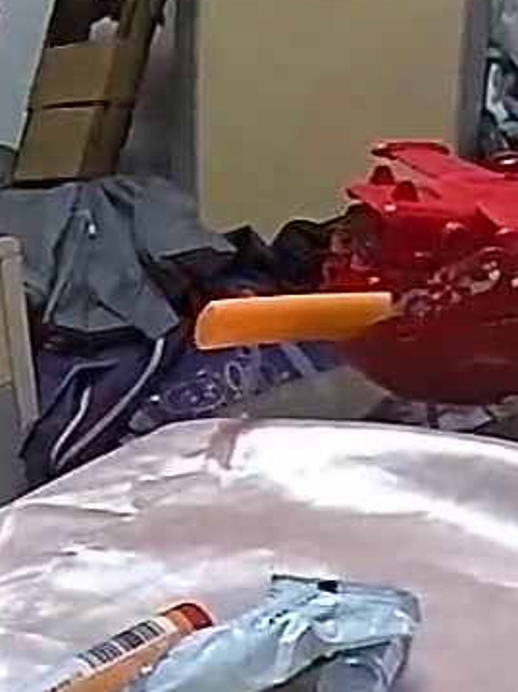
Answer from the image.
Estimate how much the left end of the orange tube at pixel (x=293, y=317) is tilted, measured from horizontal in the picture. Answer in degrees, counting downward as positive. 4
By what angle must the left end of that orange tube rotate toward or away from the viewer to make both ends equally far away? Turn it away from the viewer by 23 deg.
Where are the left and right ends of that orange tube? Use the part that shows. (x=194, y=327) and (x=393, y=312)
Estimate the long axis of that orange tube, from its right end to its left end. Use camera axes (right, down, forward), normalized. x=-0.93, y=0.02, z=-0.37
